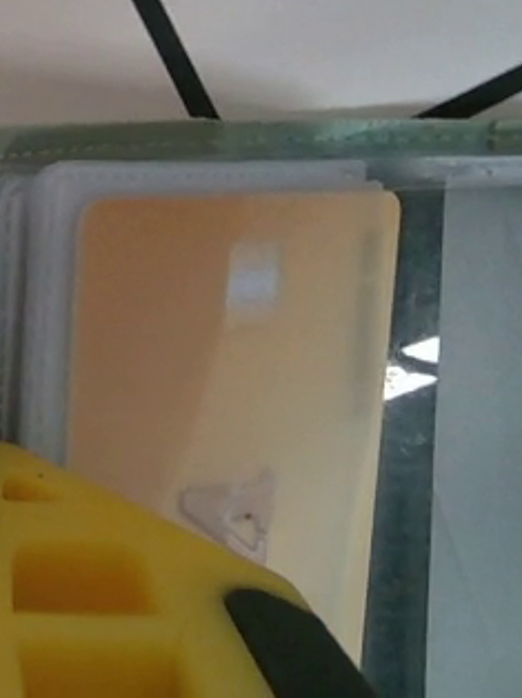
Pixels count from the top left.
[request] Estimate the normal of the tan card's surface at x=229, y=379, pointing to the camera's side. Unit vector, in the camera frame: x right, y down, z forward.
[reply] x=0.36, y=0.29, z=-0.88
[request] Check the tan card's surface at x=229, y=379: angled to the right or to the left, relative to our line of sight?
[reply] Right
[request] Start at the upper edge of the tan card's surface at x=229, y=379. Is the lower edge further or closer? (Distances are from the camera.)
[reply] Further
